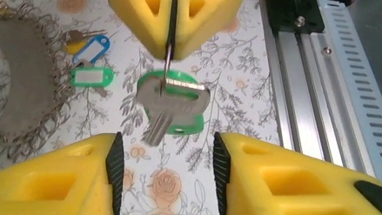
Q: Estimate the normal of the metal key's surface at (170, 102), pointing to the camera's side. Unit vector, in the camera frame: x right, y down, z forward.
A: x=-0.15, y=0.70, z=-0.70
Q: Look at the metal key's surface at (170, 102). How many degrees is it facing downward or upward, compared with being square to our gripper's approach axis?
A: down by 6 degrees
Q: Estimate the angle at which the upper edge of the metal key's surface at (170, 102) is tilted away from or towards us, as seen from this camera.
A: towards by 45 degrees
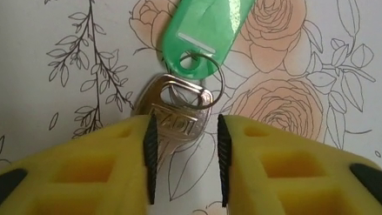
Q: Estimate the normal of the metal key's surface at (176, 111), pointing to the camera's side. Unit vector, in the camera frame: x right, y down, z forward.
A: x=0.29, y=0.37, z=-0.88
